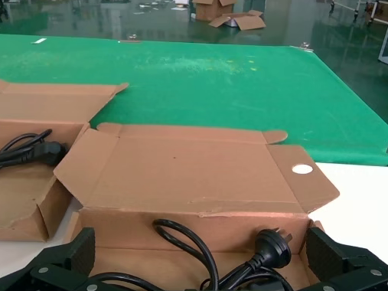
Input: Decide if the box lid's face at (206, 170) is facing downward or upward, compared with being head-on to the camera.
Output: Upward
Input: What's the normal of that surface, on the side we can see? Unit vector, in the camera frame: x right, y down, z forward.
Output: (0.03, -0.89, -0.46)
